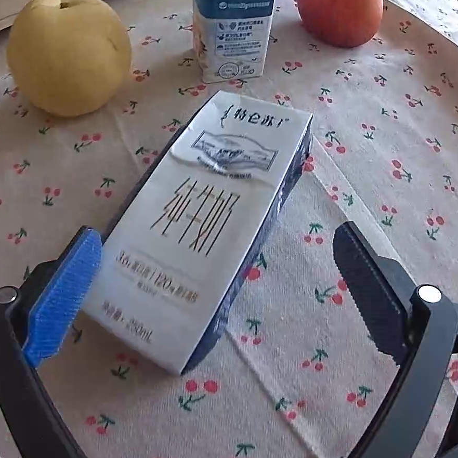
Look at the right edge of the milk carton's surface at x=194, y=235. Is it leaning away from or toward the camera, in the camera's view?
Toward.
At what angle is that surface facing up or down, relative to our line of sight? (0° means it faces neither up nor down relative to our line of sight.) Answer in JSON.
{"direction": "up", "degrees": 25}
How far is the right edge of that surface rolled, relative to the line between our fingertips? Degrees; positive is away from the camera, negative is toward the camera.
-7
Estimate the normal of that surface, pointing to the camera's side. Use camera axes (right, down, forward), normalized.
[-0.08, -0.43, -0.90]
